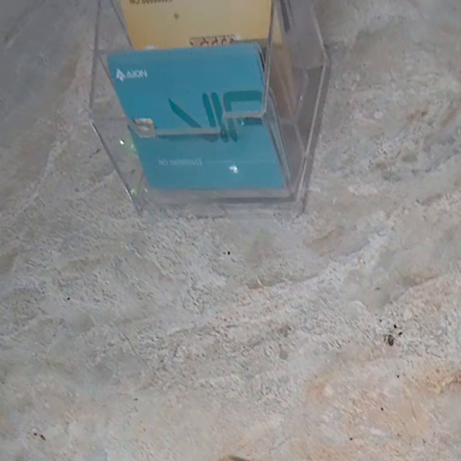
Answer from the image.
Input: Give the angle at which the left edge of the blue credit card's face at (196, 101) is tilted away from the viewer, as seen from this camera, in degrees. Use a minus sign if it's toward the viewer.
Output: 32
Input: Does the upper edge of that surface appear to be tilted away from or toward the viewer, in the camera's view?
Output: toward the viewer
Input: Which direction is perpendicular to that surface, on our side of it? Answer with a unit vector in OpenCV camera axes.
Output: x=-0.49, y=0.32, z=-0.81
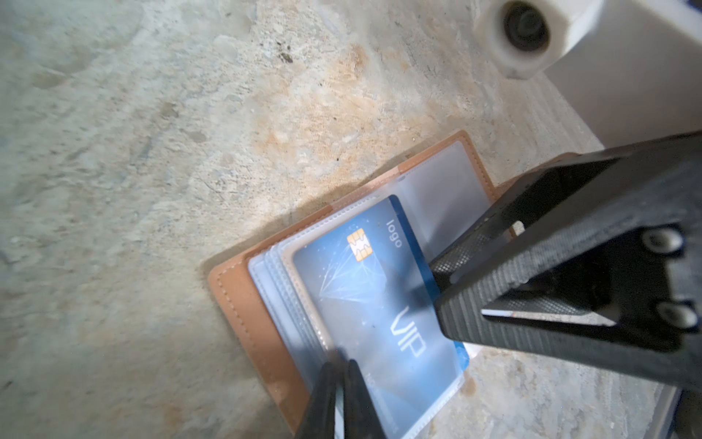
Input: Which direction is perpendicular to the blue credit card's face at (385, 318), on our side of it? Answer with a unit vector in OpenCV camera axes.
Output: x=0.44, y=-0.14, z=-0.89
